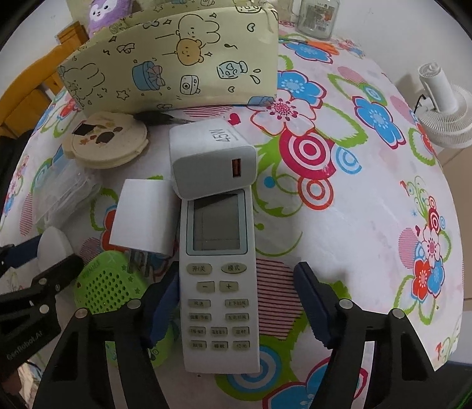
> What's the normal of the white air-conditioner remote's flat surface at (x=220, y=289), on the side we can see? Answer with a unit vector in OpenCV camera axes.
x=-0.02, y=-0.37, z=-0.93
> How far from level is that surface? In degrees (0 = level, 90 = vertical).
1°.
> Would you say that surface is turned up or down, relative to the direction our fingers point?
Up.
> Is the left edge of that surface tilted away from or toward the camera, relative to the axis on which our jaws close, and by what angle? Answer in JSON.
{"direction": "none", "degrees": 0}
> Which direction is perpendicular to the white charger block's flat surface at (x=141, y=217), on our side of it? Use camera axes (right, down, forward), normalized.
x=-0.02, y=-0.35, z=-0.94
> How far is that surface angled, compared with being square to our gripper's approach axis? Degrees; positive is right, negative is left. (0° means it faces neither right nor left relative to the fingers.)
0
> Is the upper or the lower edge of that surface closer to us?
Lower.
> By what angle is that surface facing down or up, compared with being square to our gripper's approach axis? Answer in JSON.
{"direction": "up", "degrees": 32}
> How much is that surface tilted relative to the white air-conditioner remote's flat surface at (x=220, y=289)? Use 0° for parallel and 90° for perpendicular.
2°.
